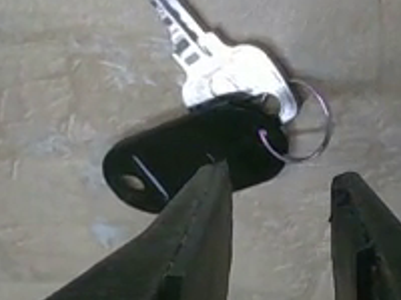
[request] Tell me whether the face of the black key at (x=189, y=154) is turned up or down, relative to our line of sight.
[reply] down
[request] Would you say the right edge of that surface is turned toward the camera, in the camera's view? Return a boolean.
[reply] true
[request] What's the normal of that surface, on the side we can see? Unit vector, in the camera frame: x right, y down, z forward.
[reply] (-0.36, 0.56, -0.74)
